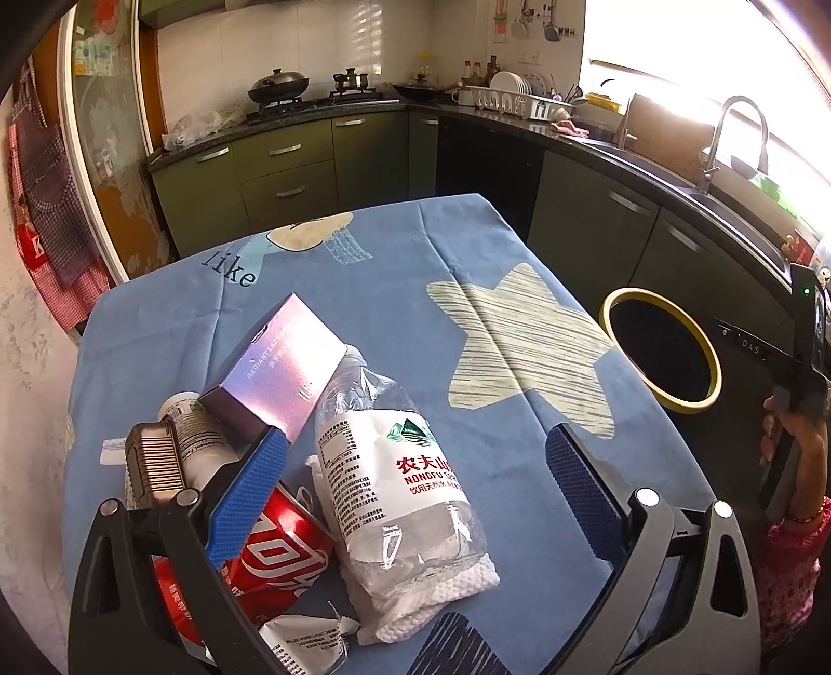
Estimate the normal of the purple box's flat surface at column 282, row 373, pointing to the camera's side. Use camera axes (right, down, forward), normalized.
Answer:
[0.73, -0.25, -0.63]
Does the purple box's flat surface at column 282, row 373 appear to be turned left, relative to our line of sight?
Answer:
no
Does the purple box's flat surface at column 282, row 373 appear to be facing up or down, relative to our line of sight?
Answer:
up
